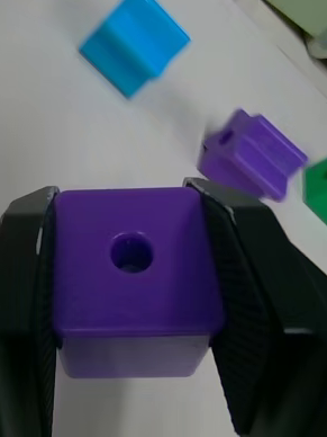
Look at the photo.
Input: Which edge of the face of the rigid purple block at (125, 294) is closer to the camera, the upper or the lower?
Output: Lower.
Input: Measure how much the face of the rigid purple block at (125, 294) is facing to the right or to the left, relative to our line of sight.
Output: Right by 3 degrees.
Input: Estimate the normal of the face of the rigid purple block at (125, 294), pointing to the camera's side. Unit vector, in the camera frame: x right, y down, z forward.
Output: [0.11, -0.57, -0.82]
